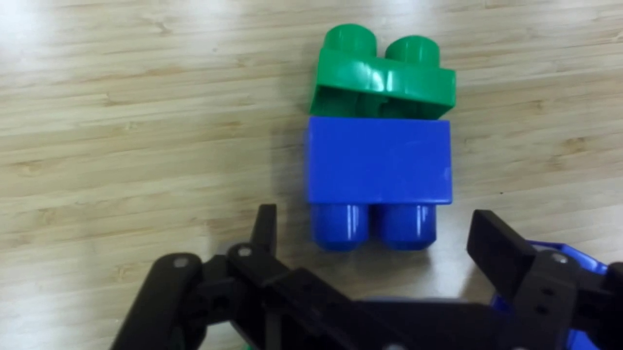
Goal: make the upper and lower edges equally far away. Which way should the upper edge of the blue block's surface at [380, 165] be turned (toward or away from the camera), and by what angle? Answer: turn it toward the camera by 6 degrees
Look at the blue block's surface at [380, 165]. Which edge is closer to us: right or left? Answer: the left edge
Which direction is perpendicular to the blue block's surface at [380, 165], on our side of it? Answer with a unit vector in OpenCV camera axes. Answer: x=0.11, y=-0.07, z=-0.99
